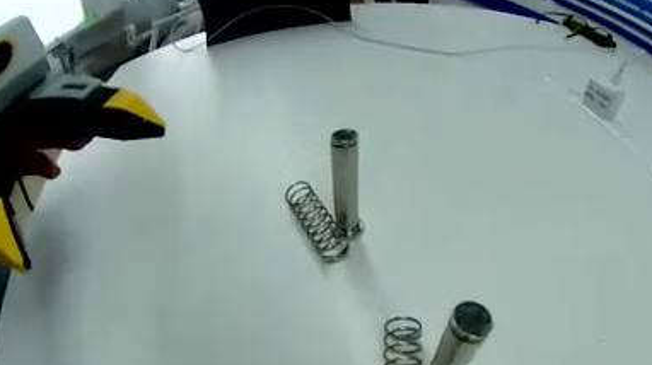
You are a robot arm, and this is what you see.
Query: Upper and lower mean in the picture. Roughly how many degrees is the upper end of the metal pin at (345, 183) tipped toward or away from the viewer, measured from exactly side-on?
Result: 42° toward the viewer
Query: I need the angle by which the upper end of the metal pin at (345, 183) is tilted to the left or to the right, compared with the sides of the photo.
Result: 3° to the left
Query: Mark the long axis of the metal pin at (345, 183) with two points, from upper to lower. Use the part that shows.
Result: (343, 128) and (348, 238)
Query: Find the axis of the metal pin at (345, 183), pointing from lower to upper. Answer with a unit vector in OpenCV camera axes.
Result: [-0.09, -0.76, -0.64]
